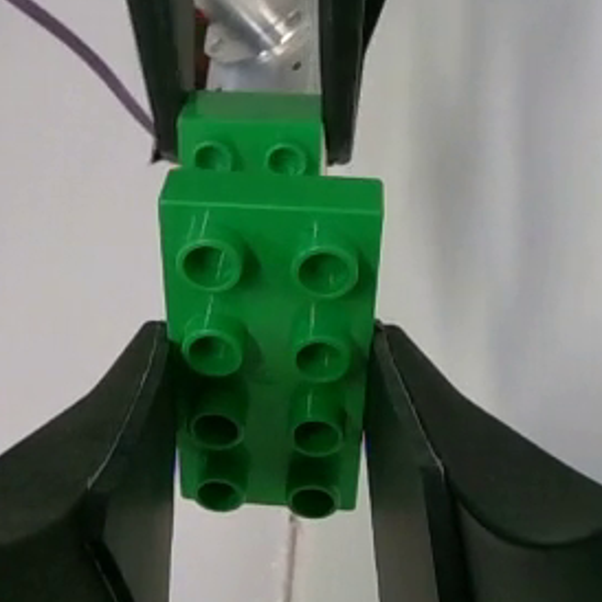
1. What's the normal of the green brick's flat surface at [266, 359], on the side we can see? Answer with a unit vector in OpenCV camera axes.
(-0.06, 0.58, -0.81)
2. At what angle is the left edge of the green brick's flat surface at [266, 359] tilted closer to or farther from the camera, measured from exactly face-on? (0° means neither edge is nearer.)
Farther by 7°.
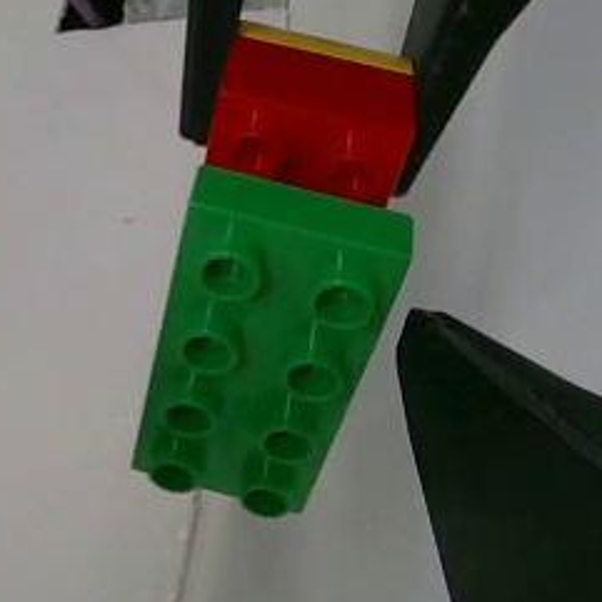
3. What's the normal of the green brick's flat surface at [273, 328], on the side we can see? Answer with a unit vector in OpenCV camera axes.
(-0.13, 0.57, -0.81)
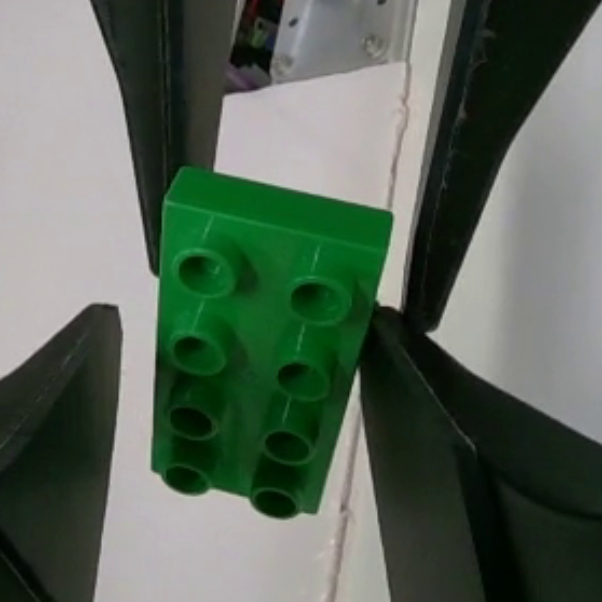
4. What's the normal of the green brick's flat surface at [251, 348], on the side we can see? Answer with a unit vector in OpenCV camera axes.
(-0.12, 0.64, -0.76)
